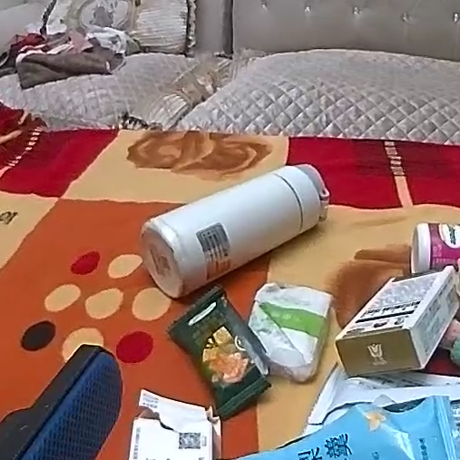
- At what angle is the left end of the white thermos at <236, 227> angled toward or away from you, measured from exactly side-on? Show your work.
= Ends: left <147, 270>; right <325, 184>
Axis, right to left (right, down, forward): x=-0.77, y=0.37, z=-0.52
Result: Toward me by 33°
